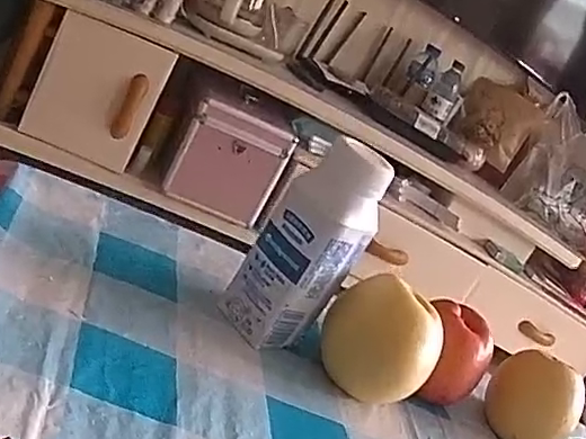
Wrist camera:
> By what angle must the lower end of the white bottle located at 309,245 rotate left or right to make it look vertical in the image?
Turn it 32 degrees right.
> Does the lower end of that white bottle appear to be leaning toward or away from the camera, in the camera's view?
Away from the camera.
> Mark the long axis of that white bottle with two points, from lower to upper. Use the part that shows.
247,342 and 369,148
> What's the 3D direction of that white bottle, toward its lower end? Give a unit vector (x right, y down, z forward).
x=-0.51, y=0.82, z=0.25
